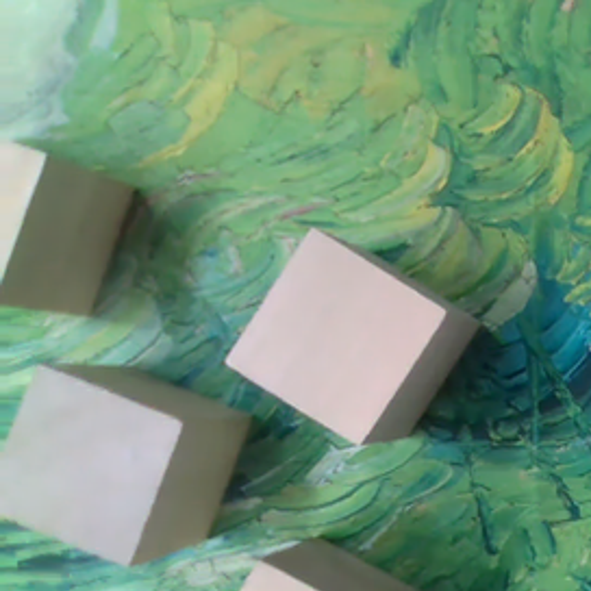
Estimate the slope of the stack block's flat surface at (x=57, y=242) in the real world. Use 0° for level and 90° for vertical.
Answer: 89 deg.
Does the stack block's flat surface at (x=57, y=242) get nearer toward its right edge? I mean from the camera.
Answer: No.
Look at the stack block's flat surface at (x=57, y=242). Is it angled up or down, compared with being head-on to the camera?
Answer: Down.
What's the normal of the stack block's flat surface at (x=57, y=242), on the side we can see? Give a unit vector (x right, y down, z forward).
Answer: (0.87, 0.31, -0.39)
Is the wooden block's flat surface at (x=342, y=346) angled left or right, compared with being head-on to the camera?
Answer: Left.
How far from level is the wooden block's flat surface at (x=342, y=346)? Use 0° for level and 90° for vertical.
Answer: 1 deg.
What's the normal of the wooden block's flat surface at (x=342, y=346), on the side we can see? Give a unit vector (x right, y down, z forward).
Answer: (-0.36, -0.08, -0.93)
